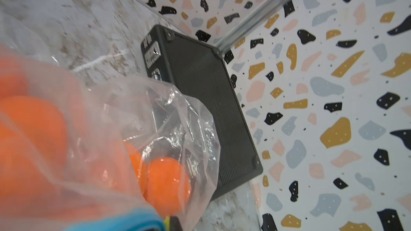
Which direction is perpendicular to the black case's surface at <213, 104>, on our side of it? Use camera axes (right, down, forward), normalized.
x=0.74, y=-0.37, z=-0.56

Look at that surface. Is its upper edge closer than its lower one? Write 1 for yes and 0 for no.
0

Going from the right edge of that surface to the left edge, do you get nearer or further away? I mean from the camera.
nearer

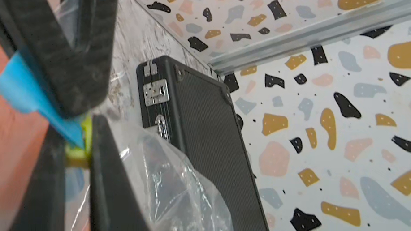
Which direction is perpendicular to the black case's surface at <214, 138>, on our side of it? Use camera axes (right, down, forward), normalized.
x=0.87, y=-0.24, z=-0.43

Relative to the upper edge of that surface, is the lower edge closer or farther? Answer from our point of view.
closer

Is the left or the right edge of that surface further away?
right

